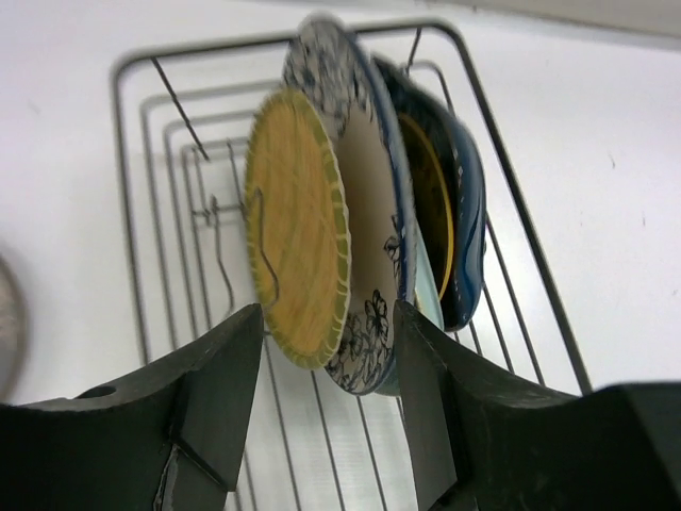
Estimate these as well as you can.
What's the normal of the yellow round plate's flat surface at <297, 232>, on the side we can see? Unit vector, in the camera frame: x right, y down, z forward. (-0.85, 0.09, -0.52)
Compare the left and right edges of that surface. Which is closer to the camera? right
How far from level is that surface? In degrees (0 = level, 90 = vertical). 67 degrees
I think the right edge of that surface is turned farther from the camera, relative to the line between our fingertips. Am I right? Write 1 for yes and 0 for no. 0
